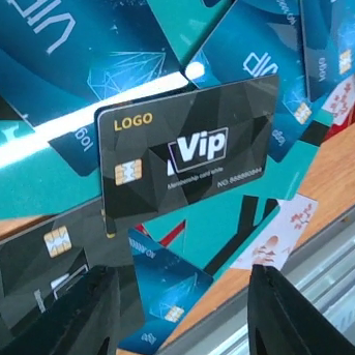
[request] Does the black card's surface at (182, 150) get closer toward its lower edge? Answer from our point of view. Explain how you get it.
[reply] Normal (right, down, forward): (0.55, 0.47, -0.69)
Result: No.
